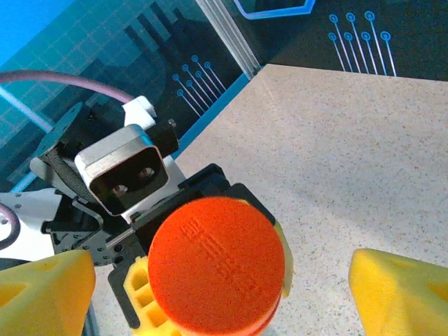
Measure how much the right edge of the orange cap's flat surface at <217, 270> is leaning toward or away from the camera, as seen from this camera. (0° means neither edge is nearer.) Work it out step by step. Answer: Normal (right, down, forward): (-0.04, -0.53, -0.85)
Result: toward the camera by 3 degrees
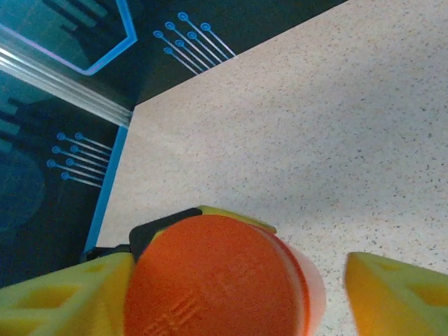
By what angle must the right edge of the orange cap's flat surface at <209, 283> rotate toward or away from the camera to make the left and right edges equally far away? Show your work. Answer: Normal (right, down, forward): (-0.25, -0.39, -0.89)
Result: turn it away from the camera by 17 degrees
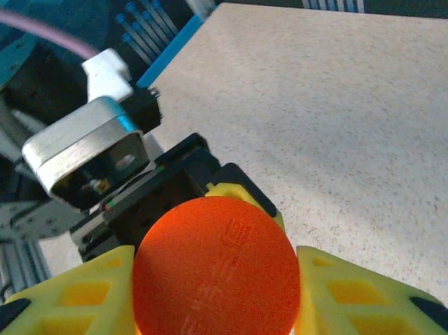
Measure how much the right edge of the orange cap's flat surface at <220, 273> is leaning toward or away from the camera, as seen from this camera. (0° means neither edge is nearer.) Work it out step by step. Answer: Normal (right, down, forward): (0.04, -0.41, -0.91)
Result: away from the camera by 1 degree
